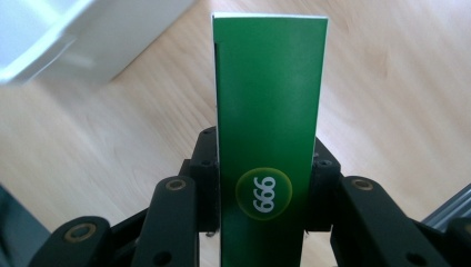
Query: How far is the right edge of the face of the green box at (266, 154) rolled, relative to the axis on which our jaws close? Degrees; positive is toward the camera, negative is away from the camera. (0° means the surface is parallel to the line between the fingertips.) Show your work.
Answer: Normal (right, down, forward): (-0.01, 0.28, -0.96)
Line between the fingertips: (1.00, 0.01, 0.01)
Result: 1
